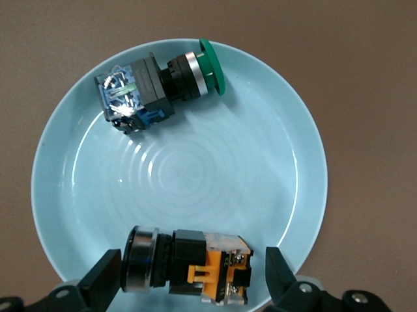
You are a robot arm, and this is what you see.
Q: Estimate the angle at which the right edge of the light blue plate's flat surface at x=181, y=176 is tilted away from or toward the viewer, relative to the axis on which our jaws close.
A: 0°
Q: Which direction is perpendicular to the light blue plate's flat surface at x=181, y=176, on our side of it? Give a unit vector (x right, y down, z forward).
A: x=-0.02, y=-0.21, z=-0.98
